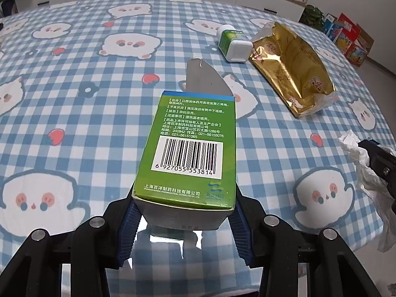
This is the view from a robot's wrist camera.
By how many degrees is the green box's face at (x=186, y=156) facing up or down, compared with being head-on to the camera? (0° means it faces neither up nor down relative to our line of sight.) up by 29°
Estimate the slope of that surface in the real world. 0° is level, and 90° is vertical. 4°
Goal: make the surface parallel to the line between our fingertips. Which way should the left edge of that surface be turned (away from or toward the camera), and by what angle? turn it away from the camera by 2°
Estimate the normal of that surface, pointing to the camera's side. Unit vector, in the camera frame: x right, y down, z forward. (0.11, -0.51, -0.85)
